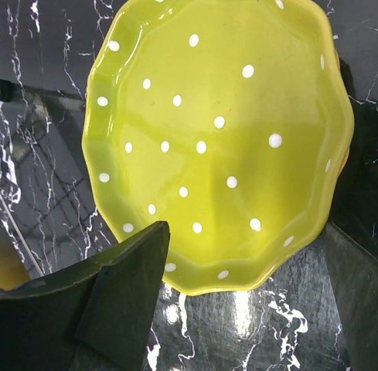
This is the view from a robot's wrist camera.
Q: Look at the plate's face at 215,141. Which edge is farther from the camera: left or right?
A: The left edge.
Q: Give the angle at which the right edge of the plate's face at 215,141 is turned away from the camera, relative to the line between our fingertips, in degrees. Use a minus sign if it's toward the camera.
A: -29
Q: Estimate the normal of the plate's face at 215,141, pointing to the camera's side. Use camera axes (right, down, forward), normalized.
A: [-0.64, 0.09, -0.76]
